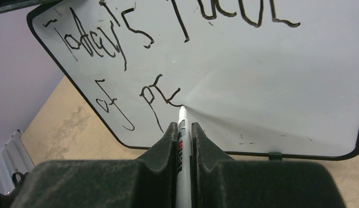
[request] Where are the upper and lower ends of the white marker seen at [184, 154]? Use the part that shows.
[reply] [184, 106] and [184, 207]
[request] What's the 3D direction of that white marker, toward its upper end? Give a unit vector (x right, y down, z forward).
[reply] x=0.02, y=-0.34, z=0.94
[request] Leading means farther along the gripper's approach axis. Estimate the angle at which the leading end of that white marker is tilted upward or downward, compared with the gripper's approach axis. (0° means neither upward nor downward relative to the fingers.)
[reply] downward by 26°
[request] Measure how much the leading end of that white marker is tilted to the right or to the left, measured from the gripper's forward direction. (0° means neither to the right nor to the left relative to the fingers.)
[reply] to the left by 1°
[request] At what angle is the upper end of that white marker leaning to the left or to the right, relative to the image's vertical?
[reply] 0°
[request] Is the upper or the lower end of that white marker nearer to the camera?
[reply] the lower end
